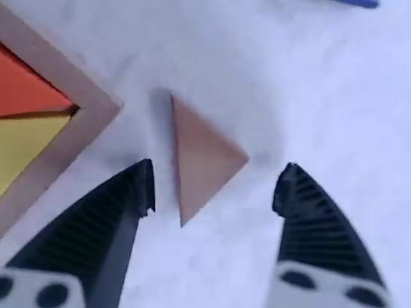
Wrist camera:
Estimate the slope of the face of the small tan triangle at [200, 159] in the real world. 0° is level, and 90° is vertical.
1 degree

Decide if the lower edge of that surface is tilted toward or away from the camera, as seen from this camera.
away

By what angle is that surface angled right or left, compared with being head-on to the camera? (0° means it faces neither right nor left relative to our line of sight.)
right by 9 degrees

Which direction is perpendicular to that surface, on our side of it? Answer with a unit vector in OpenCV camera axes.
[0.15, 0.41, -0.90]

